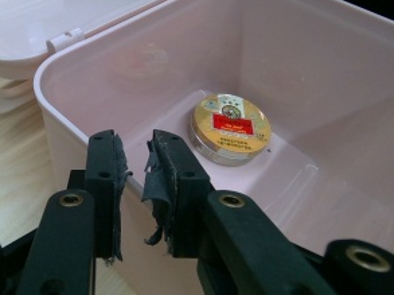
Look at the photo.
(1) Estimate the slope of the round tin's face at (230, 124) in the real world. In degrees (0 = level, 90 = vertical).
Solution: 1 deg
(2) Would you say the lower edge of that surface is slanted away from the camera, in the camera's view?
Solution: no
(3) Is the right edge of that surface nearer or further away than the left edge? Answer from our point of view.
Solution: further away
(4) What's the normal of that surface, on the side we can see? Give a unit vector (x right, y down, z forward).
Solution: (0.29, -0.56, -0.78)
